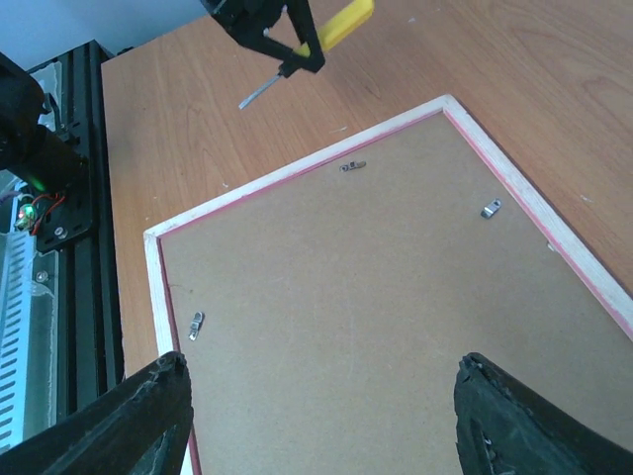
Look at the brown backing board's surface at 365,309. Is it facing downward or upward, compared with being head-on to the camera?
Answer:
upward
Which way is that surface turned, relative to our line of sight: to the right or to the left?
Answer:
to the left
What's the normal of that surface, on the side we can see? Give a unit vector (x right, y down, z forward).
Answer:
x=-0.25, y=-0.47, z=-0.85
